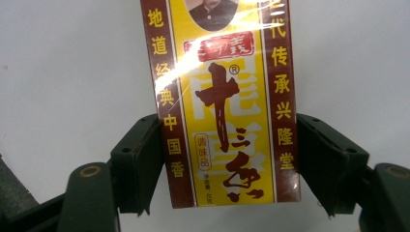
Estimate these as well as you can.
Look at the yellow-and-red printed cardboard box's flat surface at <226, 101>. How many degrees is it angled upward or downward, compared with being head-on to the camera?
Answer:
7° down.
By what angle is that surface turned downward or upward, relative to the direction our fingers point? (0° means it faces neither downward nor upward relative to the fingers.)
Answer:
7° up.
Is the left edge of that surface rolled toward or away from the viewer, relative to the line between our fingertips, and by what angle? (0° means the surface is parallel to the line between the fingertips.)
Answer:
5° away.
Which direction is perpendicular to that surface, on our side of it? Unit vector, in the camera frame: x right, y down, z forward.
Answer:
x=-0.09, y=0.19, z=-0.98
